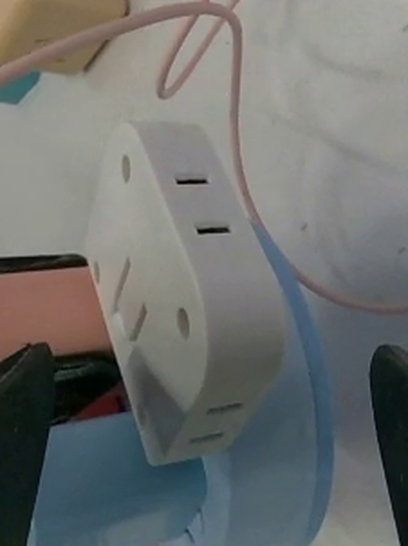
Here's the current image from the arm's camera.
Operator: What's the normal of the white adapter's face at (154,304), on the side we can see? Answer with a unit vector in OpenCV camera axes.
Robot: (-0.91, 0.09, -0.41)
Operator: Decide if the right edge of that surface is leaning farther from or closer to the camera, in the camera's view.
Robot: closer to the camera
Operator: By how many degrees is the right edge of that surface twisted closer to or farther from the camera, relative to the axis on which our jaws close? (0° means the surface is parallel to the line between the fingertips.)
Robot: 64° closer to the camera
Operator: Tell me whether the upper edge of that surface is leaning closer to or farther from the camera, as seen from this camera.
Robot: closer to the camera
